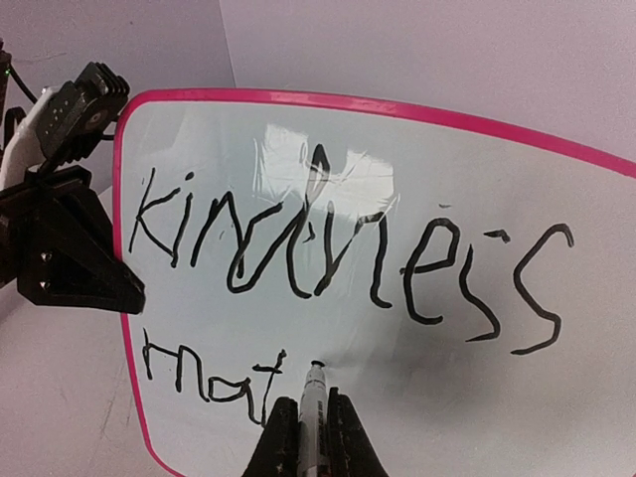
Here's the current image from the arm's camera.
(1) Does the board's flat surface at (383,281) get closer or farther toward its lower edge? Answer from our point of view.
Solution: farther
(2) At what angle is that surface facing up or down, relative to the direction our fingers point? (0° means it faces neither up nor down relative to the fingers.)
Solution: up by 12°
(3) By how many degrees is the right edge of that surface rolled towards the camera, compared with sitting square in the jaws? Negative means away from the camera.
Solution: 18
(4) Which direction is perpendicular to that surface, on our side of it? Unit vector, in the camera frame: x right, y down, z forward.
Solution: [-0.28, 0.23, -0.93]
